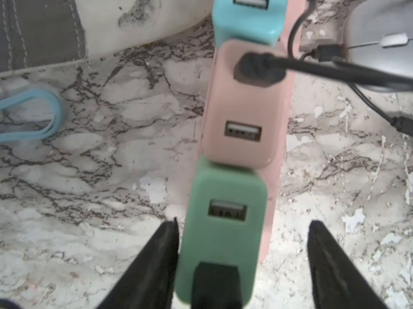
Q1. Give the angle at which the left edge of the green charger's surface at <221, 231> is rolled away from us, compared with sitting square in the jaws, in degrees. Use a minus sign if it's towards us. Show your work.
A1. Normal (right, down, forward): x=-0.06, y=0.10, z=-0.99
Line between the fingertips: x=0.99, y=0.01, z=-0.12
Result: -3

